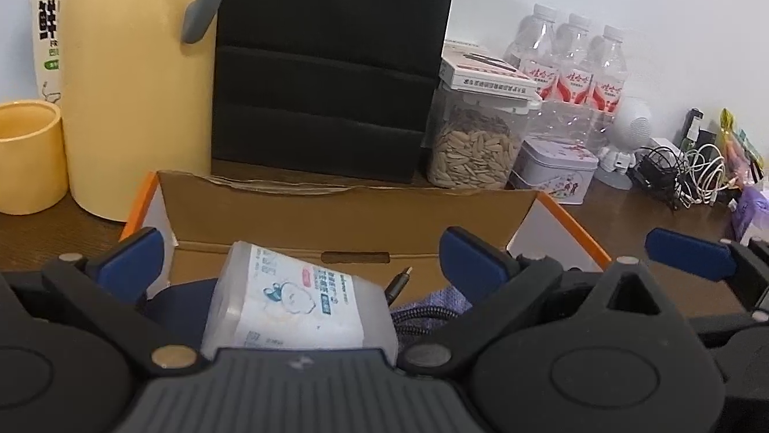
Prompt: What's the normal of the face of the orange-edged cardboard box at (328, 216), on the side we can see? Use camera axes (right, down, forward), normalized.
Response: [0.25, 0.59, -0.77]

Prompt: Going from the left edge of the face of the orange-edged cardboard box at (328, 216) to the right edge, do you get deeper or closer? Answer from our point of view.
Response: Deeper

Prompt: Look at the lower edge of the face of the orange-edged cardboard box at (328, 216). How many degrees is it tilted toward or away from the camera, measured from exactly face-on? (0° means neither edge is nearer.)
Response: 37 degrees away from the camera

